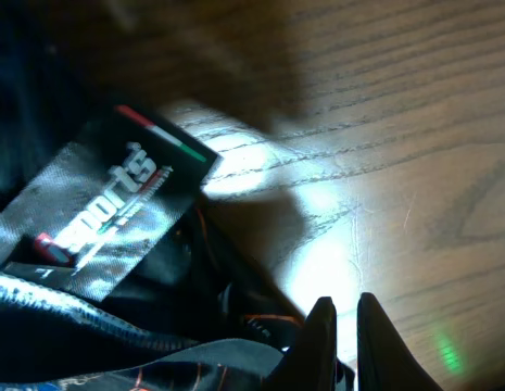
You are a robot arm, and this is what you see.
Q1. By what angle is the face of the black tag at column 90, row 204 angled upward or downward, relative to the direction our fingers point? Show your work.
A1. Normal (right, down, forward): (0.16, 0.34, -0.93)
Fingers: (0.24, -0.42, 0.88)
Result: upward by 3 degrees

